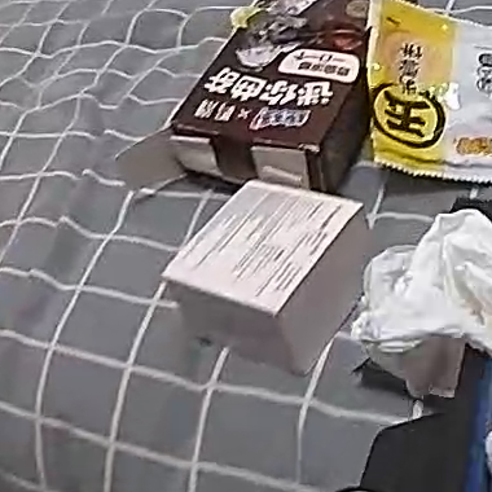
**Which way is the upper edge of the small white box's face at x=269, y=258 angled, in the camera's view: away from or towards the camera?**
Away.

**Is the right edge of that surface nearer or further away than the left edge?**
Nearer.

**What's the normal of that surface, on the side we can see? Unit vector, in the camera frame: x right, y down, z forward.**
(-0.32, -0.72, -0.61)

